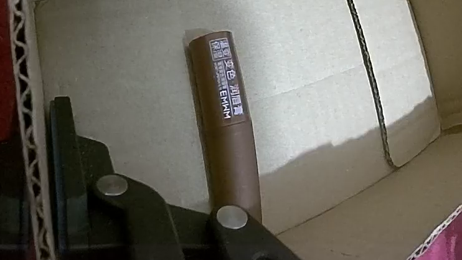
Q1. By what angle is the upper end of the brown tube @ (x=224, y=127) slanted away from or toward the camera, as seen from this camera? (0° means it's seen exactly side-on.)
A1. Toward by 4 degrees

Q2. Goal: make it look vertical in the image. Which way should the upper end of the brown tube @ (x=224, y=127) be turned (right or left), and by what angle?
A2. Turn it right by 10 degrees

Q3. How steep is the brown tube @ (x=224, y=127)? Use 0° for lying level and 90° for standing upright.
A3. 2 degrees

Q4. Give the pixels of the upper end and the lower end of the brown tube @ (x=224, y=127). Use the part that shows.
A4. (x=203, y=28) and (x=237, y=225)

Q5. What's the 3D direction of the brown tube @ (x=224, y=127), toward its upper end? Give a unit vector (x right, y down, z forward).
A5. x=-0.21, y=-0.98, z=-0.08

